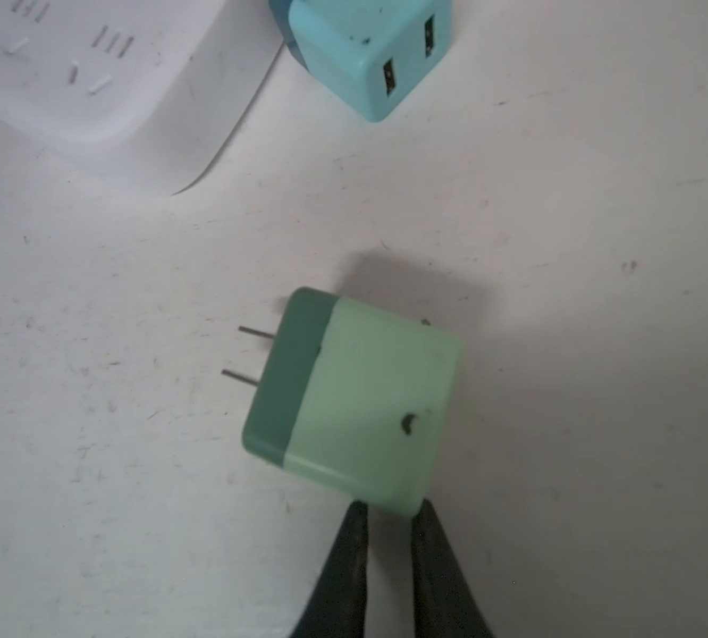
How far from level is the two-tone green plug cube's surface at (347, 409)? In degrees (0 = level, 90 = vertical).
2 deg
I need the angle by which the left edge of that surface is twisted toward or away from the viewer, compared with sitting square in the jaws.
8 deg away
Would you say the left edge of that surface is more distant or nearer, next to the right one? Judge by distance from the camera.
More distant
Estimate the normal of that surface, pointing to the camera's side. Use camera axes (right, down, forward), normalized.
(-0.22, -0.16, -0.96)
